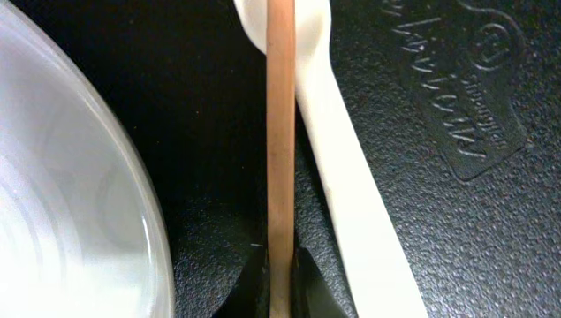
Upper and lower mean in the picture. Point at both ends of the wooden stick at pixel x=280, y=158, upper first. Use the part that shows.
x=281, y=0 and x=279, y=317
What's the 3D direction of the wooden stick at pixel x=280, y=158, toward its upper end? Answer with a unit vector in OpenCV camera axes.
[0.01, -0.99, -0.12]
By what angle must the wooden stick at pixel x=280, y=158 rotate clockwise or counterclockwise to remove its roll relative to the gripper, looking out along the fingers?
0°
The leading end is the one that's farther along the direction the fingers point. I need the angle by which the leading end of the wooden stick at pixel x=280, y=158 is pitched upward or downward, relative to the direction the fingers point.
72° up
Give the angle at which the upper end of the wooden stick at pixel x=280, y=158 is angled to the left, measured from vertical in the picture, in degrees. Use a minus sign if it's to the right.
0
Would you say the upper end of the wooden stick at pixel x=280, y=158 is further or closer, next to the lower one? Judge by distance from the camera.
closer
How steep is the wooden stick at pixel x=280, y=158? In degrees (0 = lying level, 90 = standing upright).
2°
